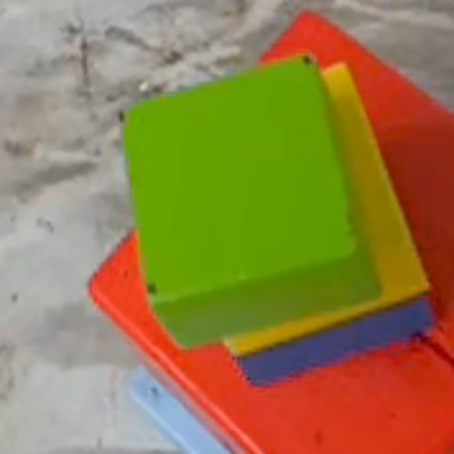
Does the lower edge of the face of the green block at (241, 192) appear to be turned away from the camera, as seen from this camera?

No.

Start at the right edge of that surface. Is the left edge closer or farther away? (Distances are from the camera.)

Farther away.

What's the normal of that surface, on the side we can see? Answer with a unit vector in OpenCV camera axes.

x=-0.27, y=-0.42, z=-0.87

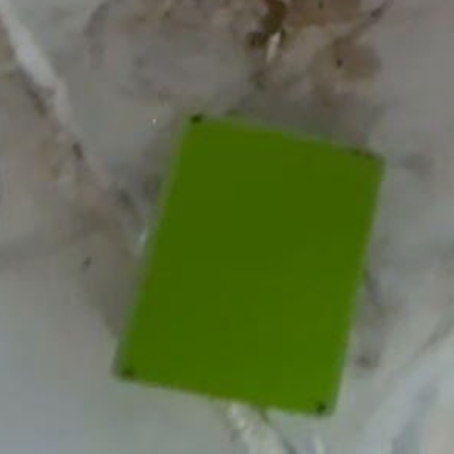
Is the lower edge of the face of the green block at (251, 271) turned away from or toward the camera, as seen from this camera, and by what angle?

Away from the camera by 8 degrees.

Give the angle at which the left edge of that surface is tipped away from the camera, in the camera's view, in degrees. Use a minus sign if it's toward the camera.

-1

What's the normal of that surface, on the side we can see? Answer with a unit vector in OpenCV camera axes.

x=0.00, y=0.11, z=-0.99

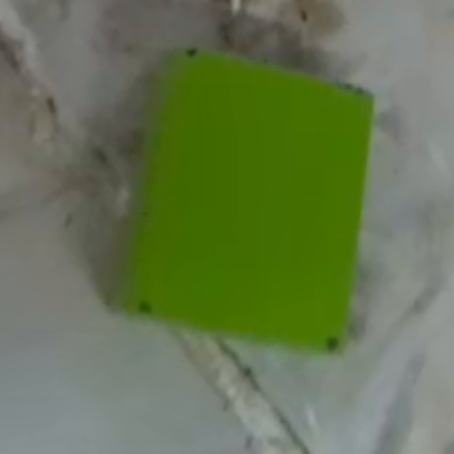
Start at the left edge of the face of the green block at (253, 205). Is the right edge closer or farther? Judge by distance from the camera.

Farther.

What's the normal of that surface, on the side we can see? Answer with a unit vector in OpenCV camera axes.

x=0.22, y=-0.06, z=-0.97

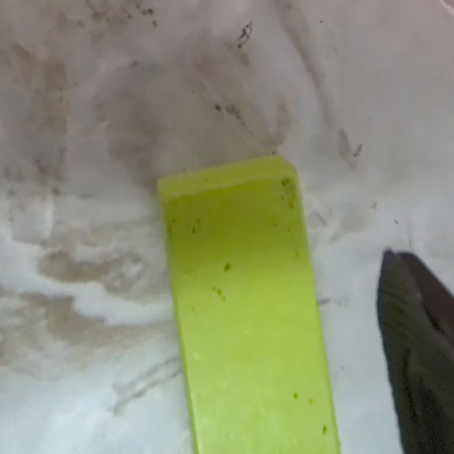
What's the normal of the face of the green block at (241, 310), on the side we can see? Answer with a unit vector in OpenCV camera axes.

x=0.17, y=0.32, z=-0.93

